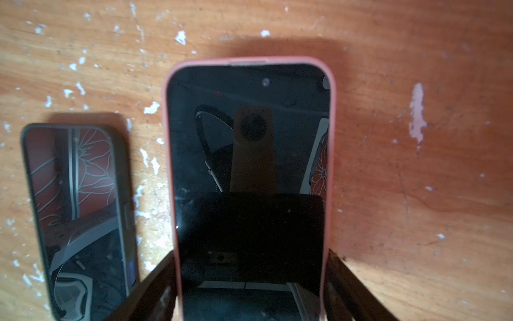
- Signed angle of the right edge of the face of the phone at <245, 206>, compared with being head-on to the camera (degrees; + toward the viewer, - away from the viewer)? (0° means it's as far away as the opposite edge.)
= 4
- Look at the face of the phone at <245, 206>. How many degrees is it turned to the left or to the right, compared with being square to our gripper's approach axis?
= 3 deg left
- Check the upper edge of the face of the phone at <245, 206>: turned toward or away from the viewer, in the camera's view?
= Toward
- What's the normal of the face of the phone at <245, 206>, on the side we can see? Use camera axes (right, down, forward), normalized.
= (-0.01, 0.14, -0.99)
